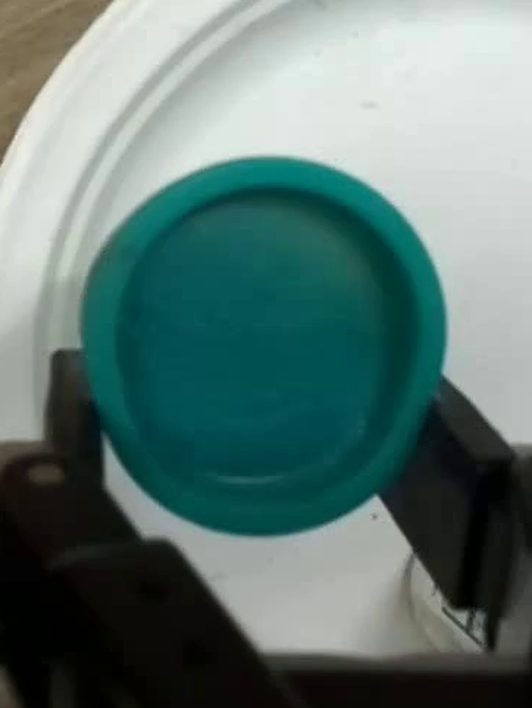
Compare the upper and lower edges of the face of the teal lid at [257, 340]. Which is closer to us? upper
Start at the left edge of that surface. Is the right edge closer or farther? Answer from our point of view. farther
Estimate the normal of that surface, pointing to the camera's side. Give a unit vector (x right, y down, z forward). (0.14, 0.20, -0.97)
